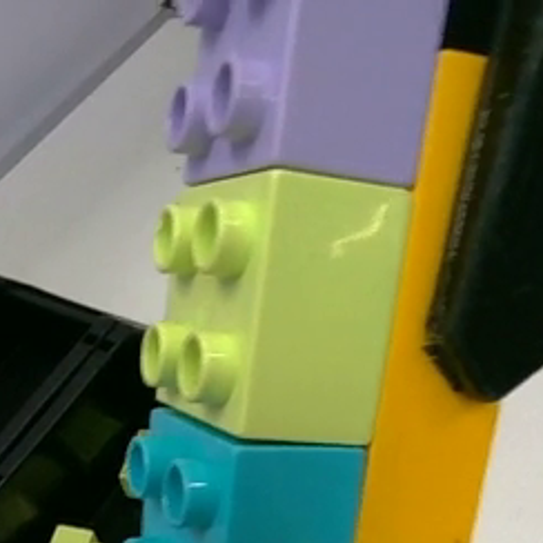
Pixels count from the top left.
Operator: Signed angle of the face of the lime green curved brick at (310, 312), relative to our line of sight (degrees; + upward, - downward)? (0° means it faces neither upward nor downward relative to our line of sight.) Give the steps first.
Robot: Normal (right, down, forward): [0.35, 0.01, -0.94]
Result: -3
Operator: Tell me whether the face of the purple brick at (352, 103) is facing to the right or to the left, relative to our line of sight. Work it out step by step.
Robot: Normal (right, down, forward): [0.33, 0.01, -0.94]
Result: to the right
